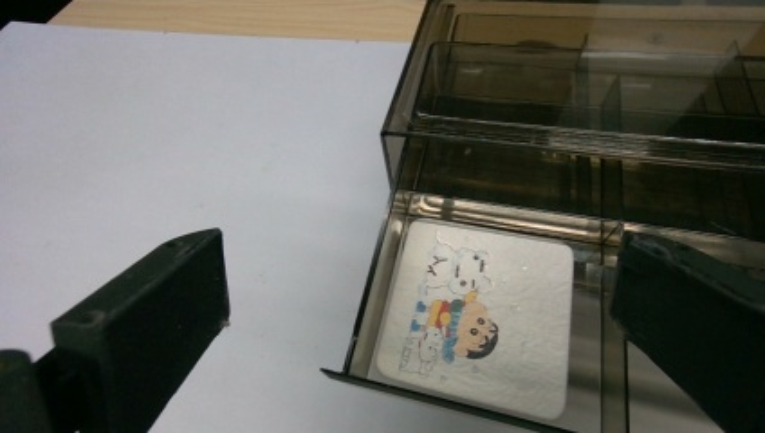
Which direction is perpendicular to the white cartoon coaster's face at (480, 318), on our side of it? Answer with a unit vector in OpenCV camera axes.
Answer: (-0.13, -0.46, -0.88)
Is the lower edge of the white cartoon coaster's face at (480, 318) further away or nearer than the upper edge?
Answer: Nearer.
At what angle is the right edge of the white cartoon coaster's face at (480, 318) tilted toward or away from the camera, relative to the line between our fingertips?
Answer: Toward by 8°.
